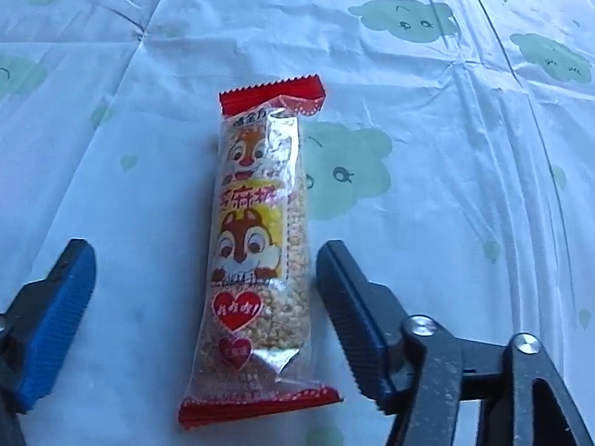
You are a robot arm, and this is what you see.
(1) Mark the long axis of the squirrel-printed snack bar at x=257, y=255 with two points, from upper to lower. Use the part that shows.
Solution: x=258, y=73 and x=248, y=433
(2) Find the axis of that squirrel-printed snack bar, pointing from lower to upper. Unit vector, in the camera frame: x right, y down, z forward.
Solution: [-0.04, -0.91, 0.42]
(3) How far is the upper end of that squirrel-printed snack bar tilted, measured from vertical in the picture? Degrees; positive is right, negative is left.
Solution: 2
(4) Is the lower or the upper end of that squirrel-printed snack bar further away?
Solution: the upper end
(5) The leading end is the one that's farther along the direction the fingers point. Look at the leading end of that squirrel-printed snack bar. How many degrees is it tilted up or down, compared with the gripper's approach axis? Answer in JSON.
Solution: {"direction": "up", "degrees": 38}
